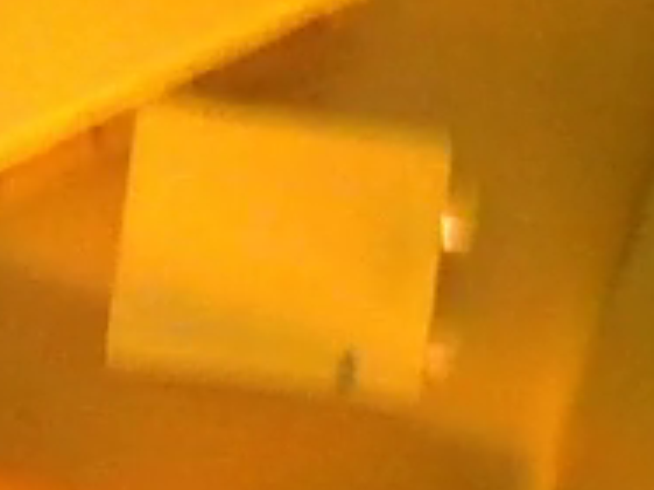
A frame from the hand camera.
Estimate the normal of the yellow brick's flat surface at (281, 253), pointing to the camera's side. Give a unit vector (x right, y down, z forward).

(0.04, -0.06, -1.00)

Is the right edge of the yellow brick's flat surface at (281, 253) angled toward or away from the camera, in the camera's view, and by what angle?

0°.

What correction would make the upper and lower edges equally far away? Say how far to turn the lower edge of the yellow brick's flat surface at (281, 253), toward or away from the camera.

Turn it away from the camera by 3°.

